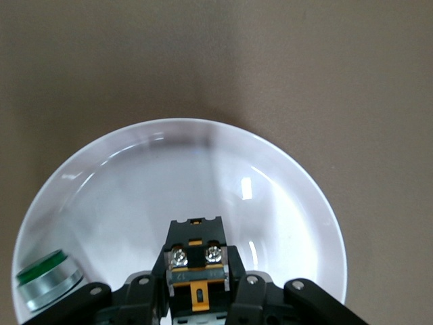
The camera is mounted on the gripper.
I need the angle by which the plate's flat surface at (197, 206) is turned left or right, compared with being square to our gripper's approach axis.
2 deg right
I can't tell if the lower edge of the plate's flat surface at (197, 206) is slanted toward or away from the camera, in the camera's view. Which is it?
Away
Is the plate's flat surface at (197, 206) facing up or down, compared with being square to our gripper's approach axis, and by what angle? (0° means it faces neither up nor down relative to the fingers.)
3 deg down
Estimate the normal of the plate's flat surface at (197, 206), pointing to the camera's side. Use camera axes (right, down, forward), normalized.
x=0.04, y=0.16, z=-0.99
